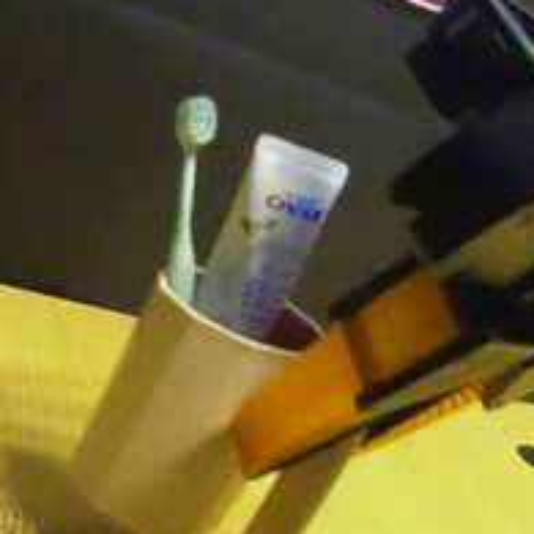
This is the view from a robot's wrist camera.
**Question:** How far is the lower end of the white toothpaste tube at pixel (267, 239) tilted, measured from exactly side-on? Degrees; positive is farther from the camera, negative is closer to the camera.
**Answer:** 18

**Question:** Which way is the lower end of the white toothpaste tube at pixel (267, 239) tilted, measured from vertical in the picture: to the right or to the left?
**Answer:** left

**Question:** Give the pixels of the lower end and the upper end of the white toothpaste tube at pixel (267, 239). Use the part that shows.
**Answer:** (223, 328) and (307, 150)

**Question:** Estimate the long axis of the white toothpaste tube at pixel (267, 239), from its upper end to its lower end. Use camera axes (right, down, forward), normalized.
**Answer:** (-0.38, 0.86, 0.33)

